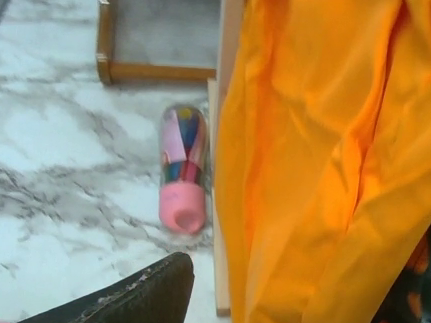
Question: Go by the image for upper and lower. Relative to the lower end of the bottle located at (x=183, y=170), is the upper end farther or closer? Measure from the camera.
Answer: farther

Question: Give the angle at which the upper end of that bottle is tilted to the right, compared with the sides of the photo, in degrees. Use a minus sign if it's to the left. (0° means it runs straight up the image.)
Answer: 0

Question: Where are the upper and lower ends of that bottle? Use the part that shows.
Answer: (x=183, y=104) and (x=184, y=235)

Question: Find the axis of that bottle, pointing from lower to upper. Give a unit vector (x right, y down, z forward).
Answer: [-0.02, -0.86, 0.51]

